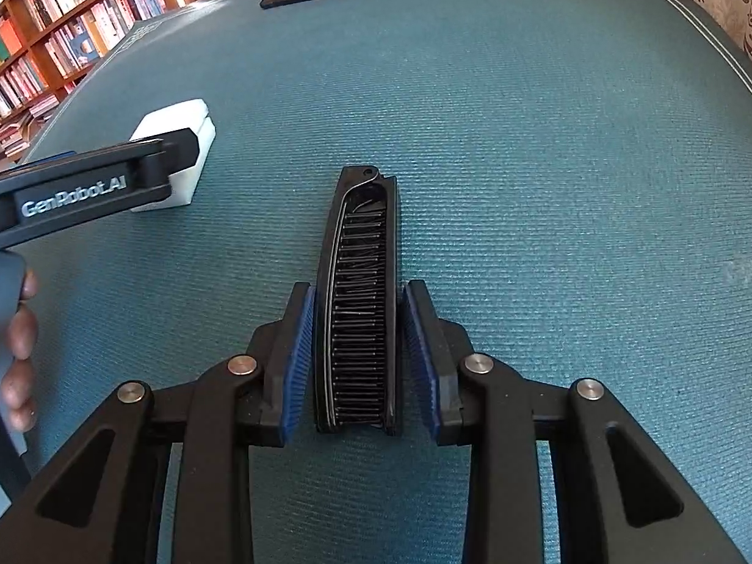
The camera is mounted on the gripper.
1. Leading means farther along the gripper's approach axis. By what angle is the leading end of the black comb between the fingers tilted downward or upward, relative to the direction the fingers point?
up by 37°
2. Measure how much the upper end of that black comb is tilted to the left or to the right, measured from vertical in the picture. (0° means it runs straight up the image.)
right by 3°
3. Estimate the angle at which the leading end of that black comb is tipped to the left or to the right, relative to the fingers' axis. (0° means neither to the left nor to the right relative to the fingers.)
right by 4°
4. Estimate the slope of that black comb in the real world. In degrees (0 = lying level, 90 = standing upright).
1°
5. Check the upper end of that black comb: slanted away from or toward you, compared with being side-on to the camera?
away
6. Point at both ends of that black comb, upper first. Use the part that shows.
(364, 165) and (350, 434)
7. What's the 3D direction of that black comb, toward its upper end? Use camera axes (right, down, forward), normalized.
[0.02, -0.90, 0.43]
